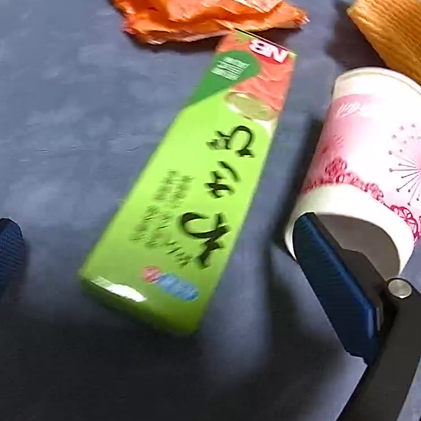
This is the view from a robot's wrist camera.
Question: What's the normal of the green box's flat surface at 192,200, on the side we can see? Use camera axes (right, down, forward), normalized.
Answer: x=0.26, y=-0.39, z=-0.88

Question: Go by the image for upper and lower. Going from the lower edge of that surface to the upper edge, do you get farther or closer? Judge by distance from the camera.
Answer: farther

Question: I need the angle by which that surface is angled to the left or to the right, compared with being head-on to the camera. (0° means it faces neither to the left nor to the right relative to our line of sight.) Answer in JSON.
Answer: {"direction": "right", "degrees": 14}

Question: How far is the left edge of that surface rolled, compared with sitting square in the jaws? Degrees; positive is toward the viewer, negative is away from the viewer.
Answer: 6

